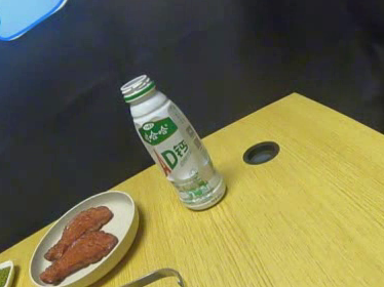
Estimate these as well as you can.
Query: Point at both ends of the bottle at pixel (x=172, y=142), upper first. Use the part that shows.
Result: (x=131, y=79) and (x=211, y=206)
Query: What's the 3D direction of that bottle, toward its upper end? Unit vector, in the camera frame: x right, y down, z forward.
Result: (-0.45, -0.86, -0.25)
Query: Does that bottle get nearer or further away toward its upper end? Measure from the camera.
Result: nearer
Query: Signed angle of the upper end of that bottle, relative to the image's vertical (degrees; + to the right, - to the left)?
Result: -32
